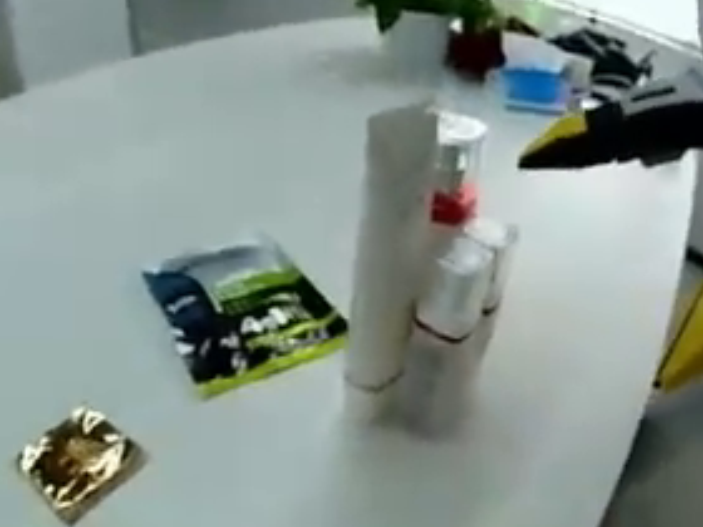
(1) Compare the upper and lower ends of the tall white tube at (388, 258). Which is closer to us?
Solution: The upper end
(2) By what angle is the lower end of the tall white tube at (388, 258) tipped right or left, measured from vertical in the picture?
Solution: 7° left
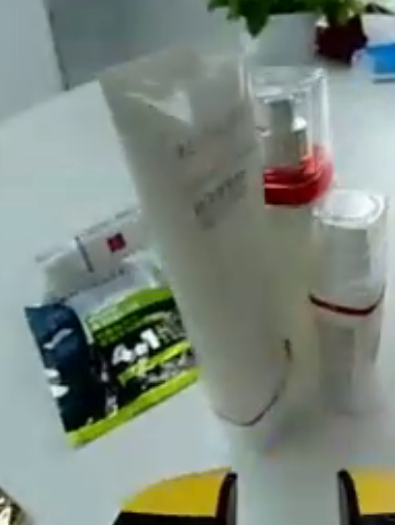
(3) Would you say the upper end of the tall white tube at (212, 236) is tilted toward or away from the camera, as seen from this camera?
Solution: Toward the camera
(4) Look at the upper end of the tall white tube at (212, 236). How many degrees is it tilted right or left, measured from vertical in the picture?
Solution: 13° left
